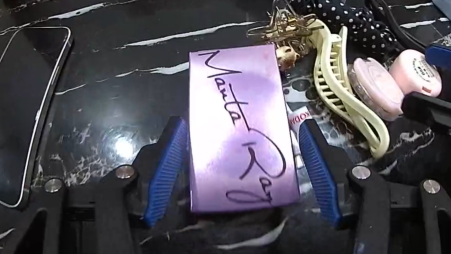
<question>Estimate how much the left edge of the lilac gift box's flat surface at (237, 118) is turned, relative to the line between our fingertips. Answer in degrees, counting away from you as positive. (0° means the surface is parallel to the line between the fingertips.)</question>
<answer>3</answer>
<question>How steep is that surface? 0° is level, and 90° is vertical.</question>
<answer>9 deg.</answer>
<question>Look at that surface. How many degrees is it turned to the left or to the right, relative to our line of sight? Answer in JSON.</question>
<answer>{"direction": "left", "degrees": 3}</answer>
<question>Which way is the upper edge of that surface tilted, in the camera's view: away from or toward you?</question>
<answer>Away.</answer>
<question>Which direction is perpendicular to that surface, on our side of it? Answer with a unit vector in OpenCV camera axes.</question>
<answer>[-0.09, -0.32, -0.94]</answer>
